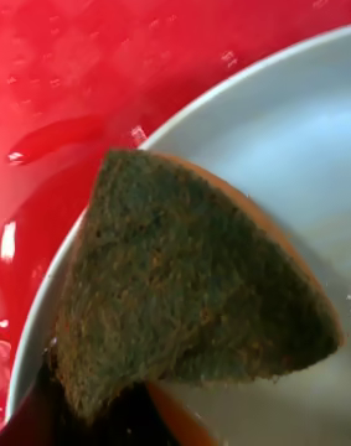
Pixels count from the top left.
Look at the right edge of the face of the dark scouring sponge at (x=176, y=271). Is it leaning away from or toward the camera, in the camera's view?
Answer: away from the camera
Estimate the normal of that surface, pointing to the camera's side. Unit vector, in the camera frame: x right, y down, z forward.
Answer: x=0.41, y=-0.12, z=-0.90
